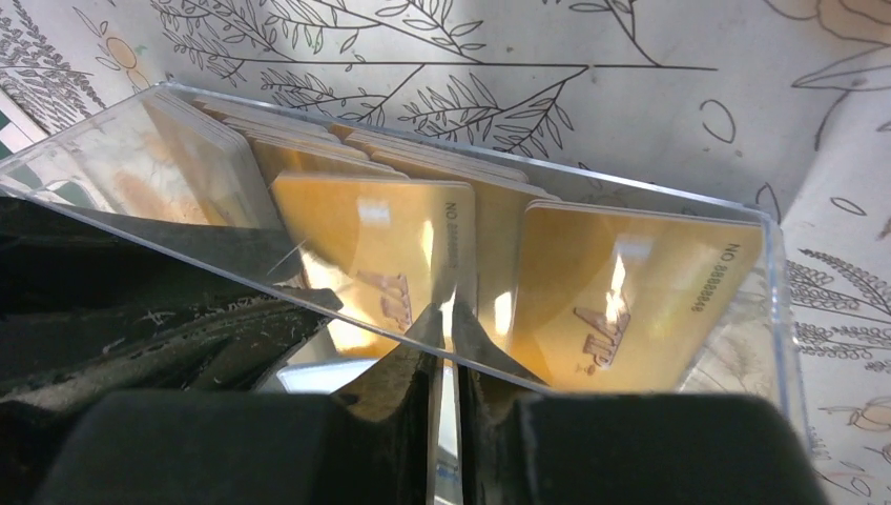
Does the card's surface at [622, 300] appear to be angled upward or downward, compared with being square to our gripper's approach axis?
upward
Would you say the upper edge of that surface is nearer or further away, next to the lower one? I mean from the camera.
nearer
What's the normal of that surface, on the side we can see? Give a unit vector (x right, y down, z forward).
[-0.27, 0.53, -0.81]
